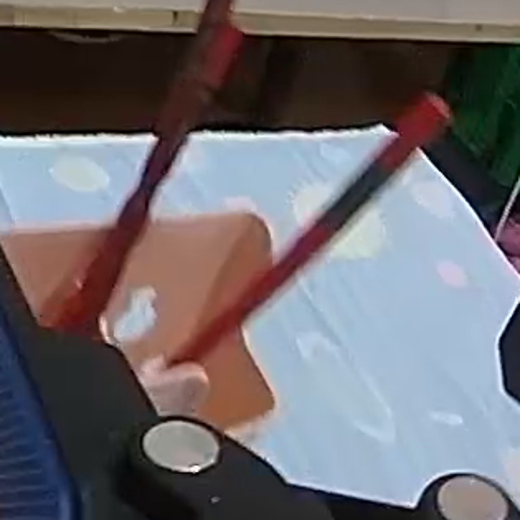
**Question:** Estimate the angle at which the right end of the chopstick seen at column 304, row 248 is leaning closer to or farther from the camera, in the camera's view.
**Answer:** Closer to the camera by 23°.

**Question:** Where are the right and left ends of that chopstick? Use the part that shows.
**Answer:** column 443, row 101 and column 155, row 384

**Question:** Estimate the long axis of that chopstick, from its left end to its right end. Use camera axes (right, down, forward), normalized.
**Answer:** (0.67, -0.62, -0.41)

